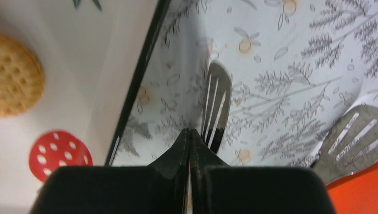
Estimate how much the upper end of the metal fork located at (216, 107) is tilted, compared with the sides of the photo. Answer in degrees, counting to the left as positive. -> -6
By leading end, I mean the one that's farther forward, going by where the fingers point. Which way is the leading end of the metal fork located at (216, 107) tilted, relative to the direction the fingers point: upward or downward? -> up
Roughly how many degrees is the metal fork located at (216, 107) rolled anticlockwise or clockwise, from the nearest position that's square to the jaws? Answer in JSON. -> {"direction": "clockwise", "degrees": 3}
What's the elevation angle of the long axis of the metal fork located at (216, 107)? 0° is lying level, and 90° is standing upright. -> 0 degrees
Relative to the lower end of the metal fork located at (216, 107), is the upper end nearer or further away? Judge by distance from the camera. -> nearer
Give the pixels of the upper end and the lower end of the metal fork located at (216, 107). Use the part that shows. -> (221, 61) and (211, 153)
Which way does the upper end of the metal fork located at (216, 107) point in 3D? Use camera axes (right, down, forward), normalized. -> [0.03, -0.90, -0.44]
